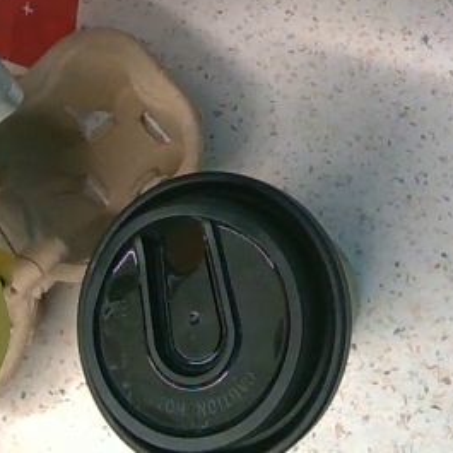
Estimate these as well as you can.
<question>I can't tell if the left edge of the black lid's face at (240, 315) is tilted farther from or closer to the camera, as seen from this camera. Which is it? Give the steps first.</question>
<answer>Normal (right, down, forward): (-0.41, -0.04, -0.91)
Result: farther from the camera</answer>
